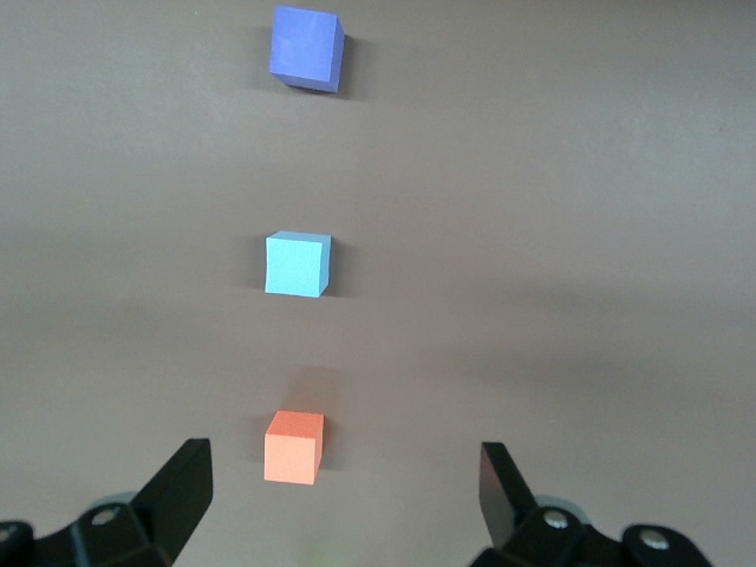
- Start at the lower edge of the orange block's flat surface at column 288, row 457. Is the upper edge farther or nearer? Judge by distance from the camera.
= nearer
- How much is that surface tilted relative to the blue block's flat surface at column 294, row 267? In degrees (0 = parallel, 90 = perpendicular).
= 2°
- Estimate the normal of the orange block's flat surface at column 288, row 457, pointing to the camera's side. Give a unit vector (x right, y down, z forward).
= [-0.05, 0.20, -0.98]
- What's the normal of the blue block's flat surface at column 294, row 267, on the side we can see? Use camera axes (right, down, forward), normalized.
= [-0.03, 0.22, -0.97]
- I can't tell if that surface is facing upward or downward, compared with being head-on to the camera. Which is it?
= downward
